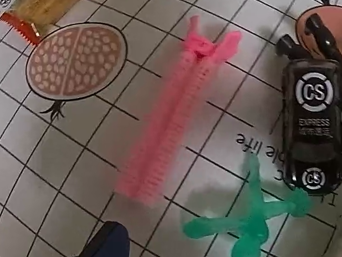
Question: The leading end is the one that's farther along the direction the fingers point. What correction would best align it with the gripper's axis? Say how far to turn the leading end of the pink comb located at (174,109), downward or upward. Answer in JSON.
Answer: {"turn": "down", "degrees": 54}

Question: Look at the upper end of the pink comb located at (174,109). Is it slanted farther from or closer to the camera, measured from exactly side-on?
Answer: Farther.

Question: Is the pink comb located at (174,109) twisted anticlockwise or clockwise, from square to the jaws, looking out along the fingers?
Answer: Clockwise.

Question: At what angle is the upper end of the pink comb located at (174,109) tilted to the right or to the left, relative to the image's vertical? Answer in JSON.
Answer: {"direction": "right", "degrees": 25}

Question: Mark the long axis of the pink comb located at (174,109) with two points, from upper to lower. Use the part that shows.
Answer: (218,20) and (135,201)

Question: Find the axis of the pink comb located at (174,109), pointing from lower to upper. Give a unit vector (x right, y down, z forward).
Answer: x=0.40, y=-0.88, z=0.27

